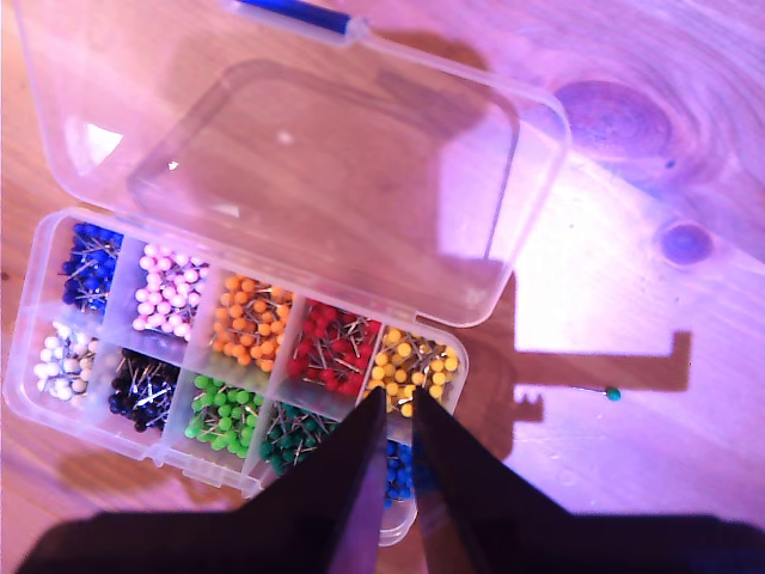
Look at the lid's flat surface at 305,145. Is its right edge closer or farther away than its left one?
closer

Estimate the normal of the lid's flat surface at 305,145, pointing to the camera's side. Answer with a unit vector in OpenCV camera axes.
(-0.11, 0.15, -0.98)

